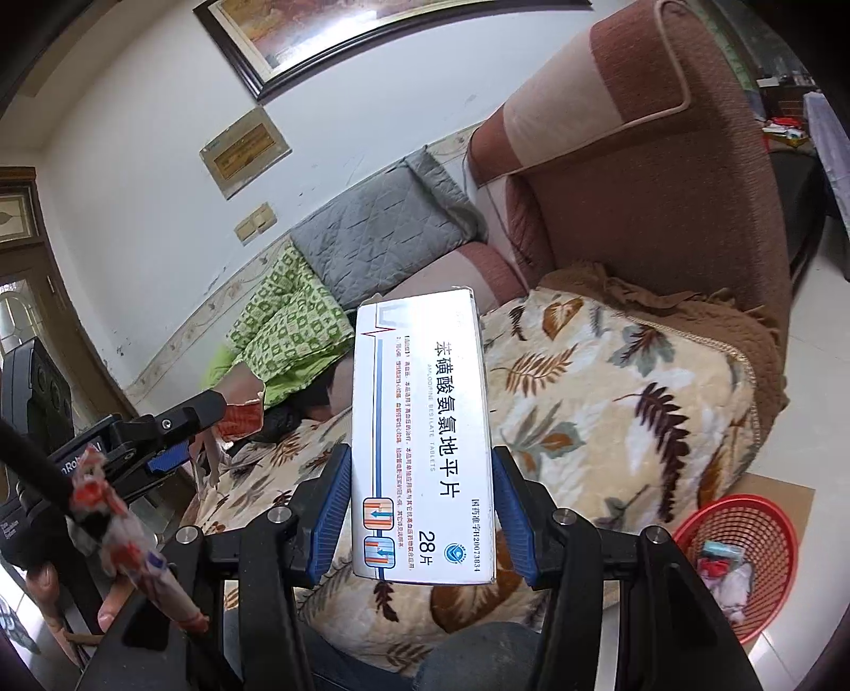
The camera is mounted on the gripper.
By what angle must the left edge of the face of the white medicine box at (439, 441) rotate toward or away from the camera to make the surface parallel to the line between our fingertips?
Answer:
Turn it toward the camera by 12°.
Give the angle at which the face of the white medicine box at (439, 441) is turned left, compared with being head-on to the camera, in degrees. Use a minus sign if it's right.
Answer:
8
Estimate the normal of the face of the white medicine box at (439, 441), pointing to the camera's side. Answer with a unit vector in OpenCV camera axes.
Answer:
x=-0.19, y=-0.41, z=-0.89
